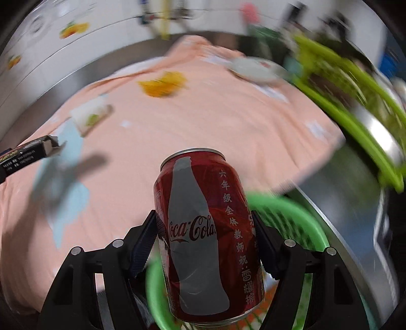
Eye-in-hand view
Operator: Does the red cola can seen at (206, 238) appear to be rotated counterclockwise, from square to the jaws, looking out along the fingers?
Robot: yes
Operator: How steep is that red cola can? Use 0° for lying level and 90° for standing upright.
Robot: 6°
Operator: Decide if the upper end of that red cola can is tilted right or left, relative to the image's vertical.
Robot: left
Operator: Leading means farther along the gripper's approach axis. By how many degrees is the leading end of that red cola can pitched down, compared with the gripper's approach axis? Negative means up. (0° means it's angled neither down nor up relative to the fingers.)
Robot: -48
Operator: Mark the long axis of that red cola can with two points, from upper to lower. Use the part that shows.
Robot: (187, 149) and (227, 324)
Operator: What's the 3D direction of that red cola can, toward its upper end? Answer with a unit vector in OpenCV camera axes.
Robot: x=-0.21, y=-0.85, z=0.48
